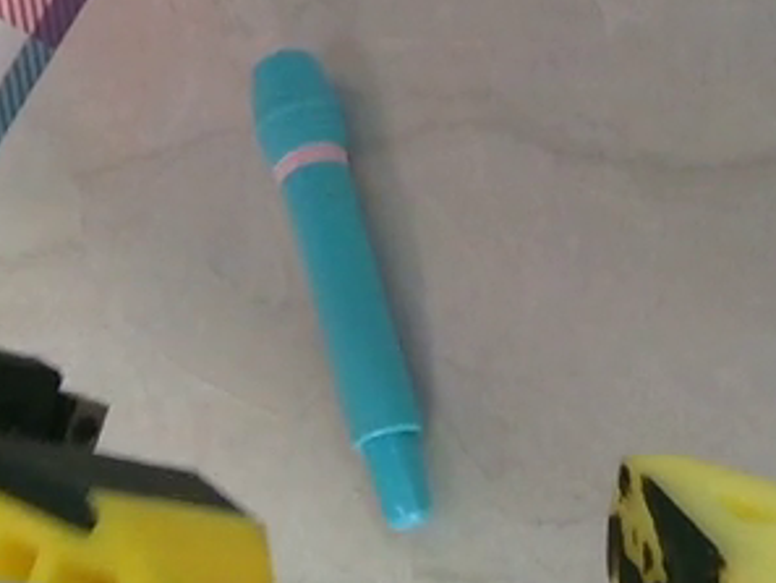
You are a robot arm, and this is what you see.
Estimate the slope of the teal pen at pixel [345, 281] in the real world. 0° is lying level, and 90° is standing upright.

4 deg

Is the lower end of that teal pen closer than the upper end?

yes

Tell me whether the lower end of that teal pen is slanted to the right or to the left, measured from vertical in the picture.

right

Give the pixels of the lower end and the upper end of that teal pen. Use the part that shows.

[418, 527] and [277, 51]

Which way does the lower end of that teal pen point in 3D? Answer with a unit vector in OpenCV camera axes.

x=0.28, y=0.90, z=-0.33

